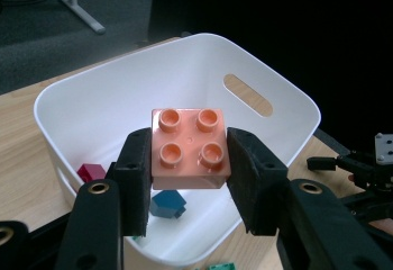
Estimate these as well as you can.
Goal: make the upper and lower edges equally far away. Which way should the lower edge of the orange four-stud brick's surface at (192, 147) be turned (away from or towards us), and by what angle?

Turn it away from us by 27°

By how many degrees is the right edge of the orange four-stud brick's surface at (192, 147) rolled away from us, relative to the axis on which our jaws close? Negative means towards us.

0

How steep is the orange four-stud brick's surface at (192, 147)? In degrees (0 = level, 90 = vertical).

15°

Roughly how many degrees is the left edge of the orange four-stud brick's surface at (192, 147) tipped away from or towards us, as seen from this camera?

Towards by 7°

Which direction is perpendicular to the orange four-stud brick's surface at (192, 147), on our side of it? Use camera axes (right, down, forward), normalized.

[0.12, -0.49, -0.86]

